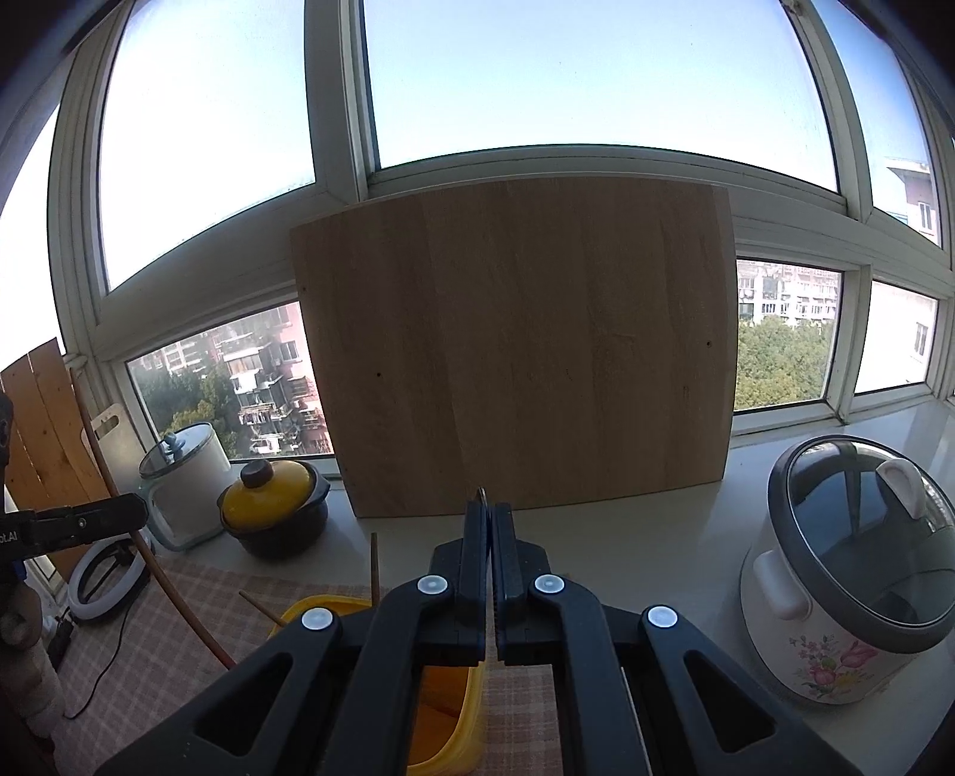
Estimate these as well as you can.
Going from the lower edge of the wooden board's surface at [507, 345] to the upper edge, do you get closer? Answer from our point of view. Yep
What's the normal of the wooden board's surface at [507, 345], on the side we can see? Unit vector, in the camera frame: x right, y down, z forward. (-0.06, 0.28, -0.96)
